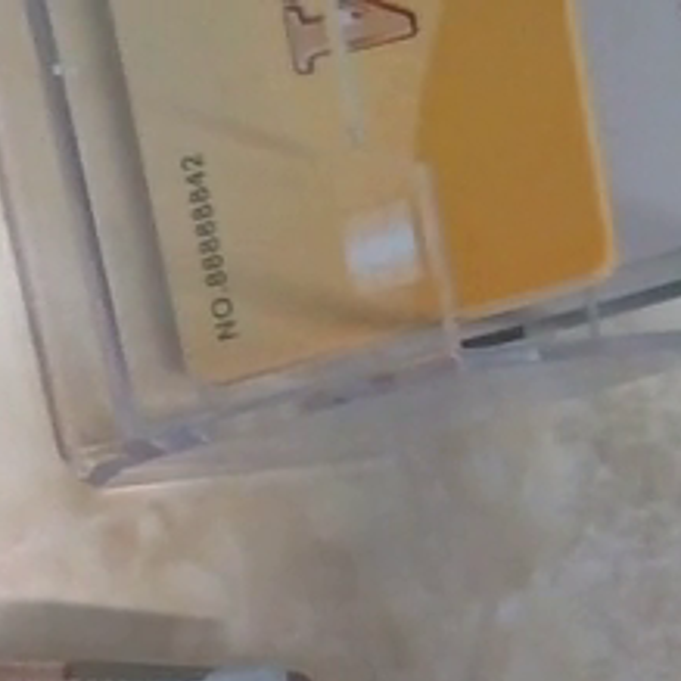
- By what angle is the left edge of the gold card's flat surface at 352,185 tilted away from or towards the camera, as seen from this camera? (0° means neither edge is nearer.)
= Away from the camera by 6°
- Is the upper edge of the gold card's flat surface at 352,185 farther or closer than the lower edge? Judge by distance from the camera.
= Farther
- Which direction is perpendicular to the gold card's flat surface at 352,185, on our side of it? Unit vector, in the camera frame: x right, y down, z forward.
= (-0.10, -0.11, -0.99)
